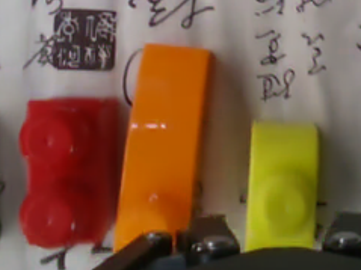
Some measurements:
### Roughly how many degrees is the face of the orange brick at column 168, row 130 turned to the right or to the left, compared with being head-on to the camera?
5° left

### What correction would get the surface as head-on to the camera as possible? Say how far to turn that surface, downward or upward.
turn it 11° down

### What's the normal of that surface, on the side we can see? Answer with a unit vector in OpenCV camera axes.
[-0.07, -0.18, -0.98]

